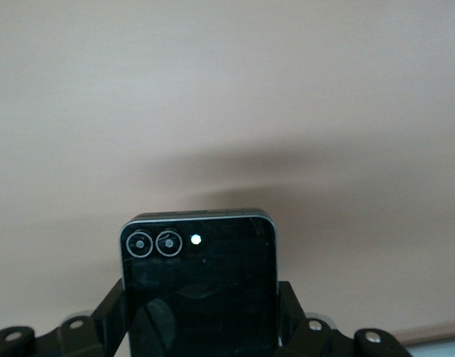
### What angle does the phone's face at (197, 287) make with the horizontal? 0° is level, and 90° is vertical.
9°.

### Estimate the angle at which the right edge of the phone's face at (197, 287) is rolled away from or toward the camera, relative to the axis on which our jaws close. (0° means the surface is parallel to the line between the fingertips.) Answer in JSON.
{"direction": "away", "degrees": 1}

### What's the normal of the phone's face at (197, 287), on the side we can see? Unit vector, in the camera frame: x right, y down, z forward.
x=0.03, y=0.04, z=-1.00

